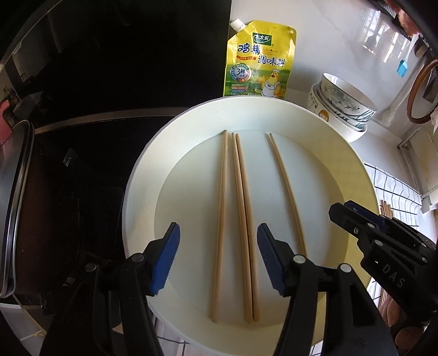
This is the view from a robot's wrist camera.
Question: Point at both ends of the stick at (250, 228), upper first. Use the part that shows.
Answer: (237, 133) and (256, 321)

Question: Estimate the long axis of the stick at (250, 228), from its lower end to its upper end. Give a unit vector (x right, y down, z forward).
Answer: (-0.06, -0.90, 0.44)

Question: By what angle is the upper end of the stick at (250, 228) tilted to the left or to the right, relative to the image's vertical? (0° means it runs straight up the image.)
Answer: Left by 6 degrees

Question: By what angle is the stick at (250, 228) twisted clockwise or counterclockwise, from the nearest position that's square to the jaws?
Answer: CCW by 4 degrees

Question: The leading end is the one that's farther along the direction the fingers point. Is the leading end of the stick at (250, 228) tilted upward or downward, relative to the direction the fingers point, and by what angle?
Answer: Up by 51 degrees

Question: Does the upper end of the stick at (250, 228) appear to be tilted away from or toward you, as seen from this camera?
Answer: Away

